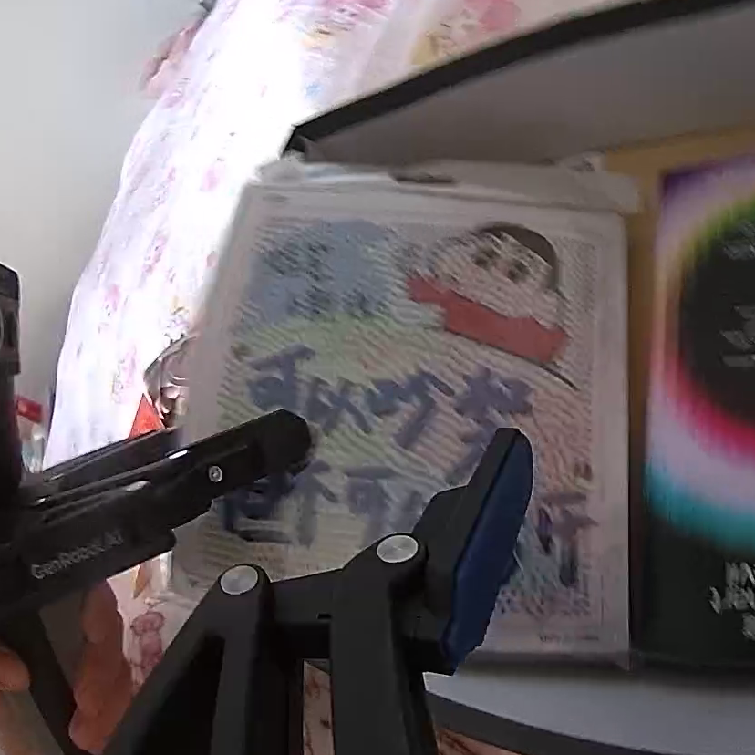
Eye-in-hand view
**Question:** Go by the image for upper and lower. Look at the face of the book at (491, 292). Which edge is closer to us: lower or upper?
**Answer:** the lower edge

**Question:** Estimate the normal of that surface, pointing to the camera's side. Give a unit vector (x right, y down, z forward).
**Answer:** x=-0.23, y=-0.26, z=-0.94

